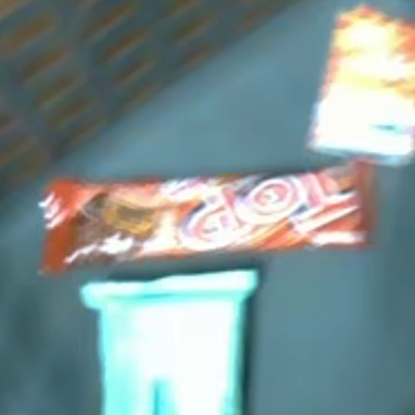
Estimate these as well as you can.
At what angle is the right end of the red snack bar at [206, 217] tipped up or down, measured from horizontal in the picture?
4 degrees up

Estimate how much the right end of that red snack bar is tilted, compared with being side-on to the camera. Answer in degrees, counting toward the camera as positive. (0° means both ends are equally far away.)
3

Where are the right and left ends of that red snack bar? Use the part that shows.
[372, 206] and [36, 228]

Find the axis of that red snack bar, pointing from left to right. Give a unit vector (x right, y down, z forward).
x=1.00, y=-0.07, z=-0.06

